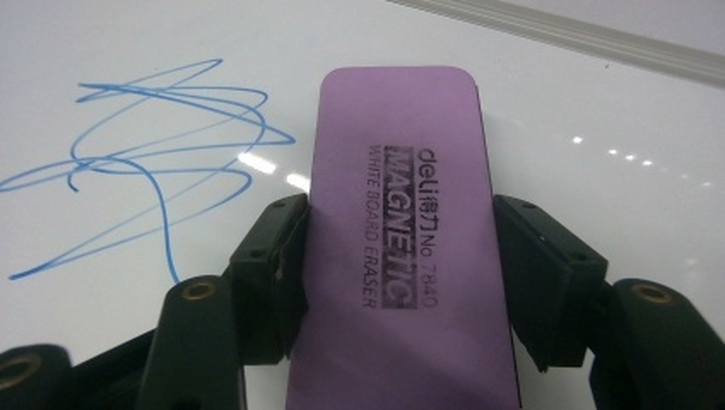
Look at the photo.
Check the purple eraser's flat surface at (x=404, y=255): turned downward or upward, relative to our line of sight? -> up
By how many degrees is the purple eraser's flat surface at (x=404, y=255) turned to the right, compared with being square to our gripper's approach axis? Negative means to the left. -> -8
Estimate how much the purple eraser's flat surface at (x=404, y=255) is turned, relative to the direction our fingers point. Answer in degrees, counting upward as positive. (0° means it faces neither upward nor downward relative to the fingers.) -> 39
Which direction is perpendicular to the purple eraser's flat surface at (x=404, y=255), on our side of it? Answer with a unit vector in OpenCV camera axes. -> [-0.10, -0.38, -0.92]
